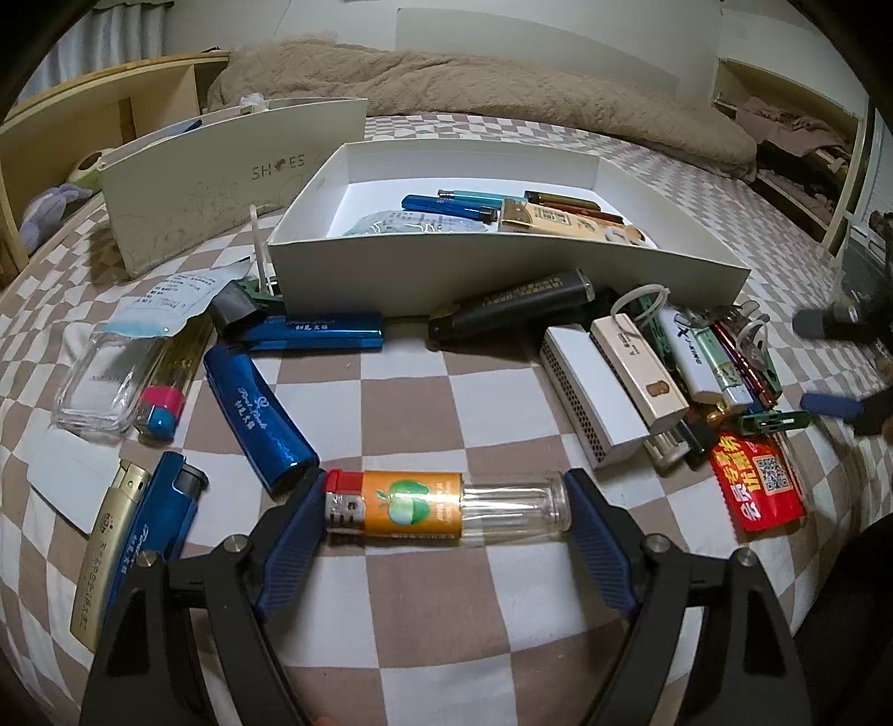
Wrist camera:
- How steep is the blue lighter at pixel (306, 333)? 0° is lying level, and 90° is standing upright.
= 3°
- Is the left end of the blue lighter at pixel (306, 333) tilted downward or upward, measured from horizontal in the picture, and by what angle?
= Down by 2°
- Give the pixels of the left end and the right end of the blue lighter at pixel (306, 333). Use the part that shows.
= (231, 337) and (383, 331)
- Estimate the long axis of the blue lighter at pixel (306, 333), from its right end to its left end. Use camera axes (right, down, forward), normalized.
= x=-0.99, y=0.01, z=-0.16
